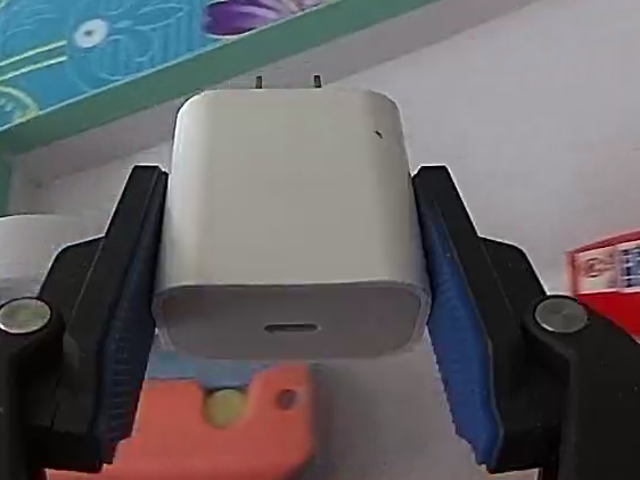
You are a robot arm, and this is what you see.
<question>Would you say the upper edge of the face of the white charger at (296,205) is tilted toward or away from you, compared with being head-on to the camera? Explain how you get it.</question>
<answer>Normal (right, down, forward): (0.02, -0.54, -0.84)
Result: Away</answer>
